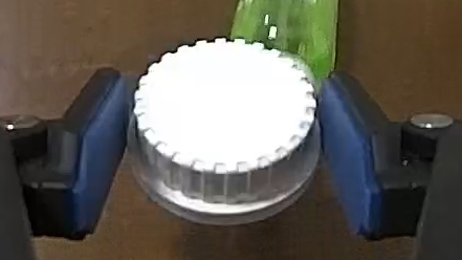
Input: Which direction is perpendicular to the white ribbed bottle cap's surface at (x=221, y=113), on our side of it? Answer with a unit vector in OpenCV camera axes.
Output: (-0.02, -0.66, -0.75)
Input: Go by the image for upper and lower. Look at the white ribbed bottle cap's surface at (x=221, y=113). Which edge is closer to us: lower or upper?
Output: lower
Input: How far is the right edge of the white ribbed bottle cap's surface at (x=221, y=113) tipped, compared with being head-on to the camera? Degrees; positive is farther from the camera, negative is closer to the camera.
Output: -3
